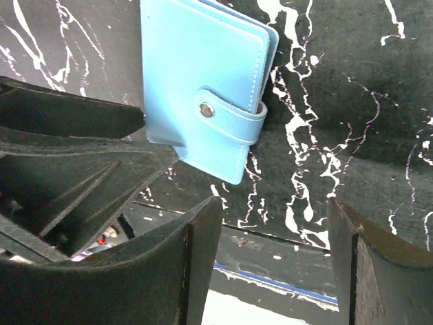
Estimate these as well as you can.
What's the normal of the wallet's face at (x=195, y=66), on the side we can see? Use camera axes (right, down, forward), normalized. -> [-0.54, 0.54, -0.65]
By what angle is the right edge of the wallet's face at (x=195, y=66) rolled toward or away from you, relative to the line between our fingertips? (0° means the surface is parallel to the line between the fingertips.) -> Toward by 23 degrees
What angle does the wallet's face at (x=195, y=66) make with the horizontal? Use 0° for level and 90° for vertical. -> 1 degree
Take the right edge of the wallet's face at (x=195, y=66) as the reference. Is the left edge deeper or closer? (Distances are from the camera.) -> Deeper
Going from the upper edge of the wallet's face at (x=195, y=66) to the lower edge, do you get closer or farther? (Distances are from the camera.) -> Farther
